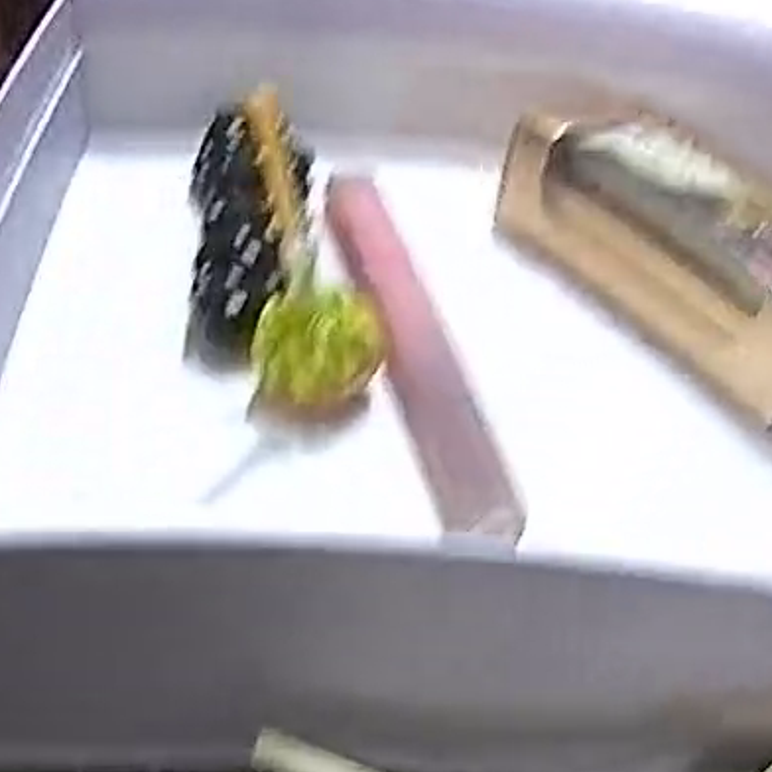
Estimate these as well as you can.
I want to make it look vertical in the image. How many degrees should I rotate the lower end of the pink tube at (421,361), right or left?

turn it 23° left

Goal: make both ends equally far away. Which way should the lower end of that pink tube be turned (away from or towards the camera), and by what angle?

turn it 47° away from the camera

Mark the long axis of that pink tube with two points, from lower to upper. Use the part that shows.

(498,551) and (340,175)

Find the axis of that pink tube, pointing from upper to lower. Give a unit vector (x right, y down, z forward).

(0.24, 0.67, -0.70)

